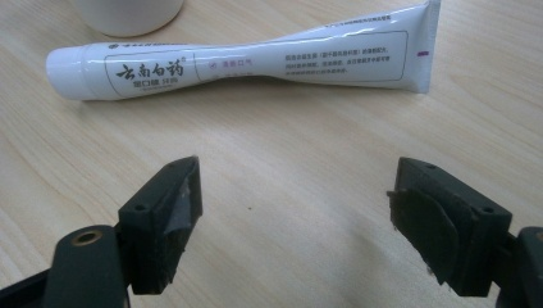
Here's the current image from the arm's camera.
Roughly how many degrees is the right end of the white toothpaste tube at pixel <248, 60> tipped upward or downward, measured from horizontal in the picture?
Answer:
up by 4°
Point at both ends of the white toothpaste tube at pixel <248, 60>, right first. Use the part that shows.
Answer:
<434, 46> and <48, 76>
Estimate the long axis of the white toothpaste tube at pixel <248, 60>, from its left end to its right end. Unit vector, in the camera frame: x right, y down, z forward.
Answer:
x=1.00, y=-0.08, z=0.01
